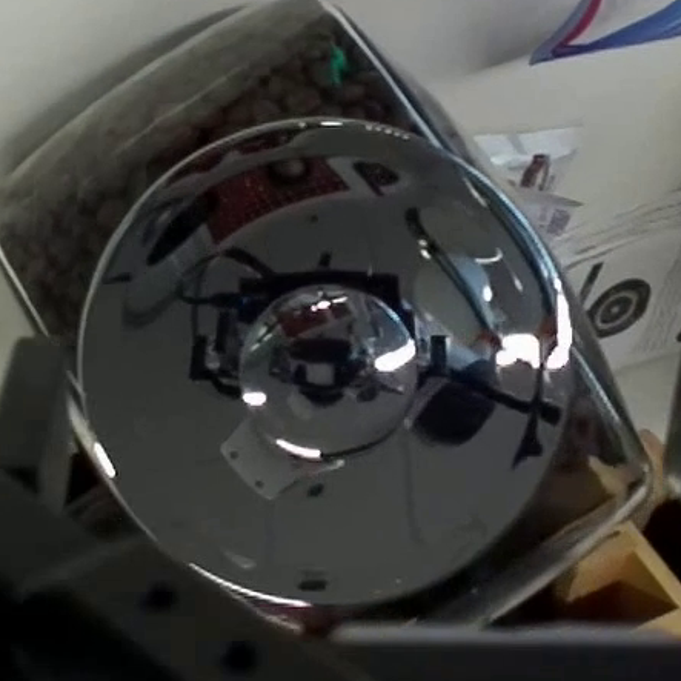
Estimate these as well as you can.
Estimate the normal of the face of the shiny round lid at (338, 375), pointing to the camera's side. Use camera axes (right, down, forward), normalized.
(0.08, 0.09, -0.99)
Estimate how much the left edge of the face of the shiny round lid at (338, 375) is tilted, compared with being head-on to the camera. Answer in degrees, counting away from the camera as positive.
-4
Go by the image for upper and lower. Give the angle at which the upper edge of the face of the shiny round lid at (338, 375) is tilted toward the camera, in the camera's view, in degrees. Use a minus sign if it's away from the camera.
7
